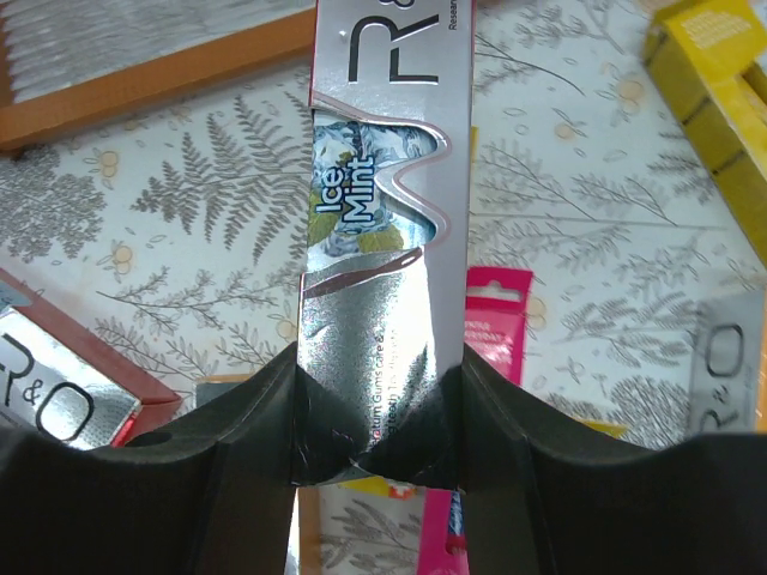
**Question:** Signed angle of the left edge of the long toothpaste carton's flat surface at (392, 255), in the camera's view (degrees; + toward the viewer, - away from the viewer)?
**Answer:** -1

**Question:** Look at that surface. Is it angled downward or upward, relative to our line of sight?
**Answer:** Up.

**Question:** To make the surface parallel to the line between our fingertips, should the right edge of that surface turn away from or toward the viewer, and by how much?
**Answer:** Turn it away from the viewer by 2°.

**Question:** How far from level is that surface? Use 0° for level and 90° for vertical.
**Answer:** 4°.

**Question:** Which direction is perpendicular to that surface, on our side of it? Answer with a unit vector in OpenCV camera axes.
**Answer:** [-0.03, -0.16, -0.99]

